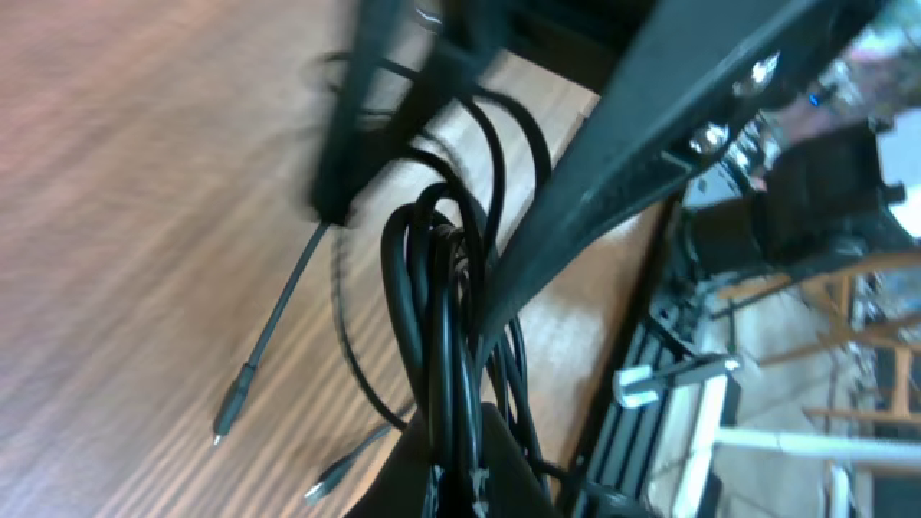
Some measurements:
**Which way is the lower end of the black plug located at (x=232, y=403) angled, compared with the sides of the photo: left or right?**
Left.

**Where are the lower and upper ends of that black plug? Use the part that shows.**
(x=213, y=444) and (x=250, y=364)

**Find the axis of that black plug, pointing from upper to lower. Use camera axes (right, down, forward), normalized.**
[-0.29, 0.89, -0.35]

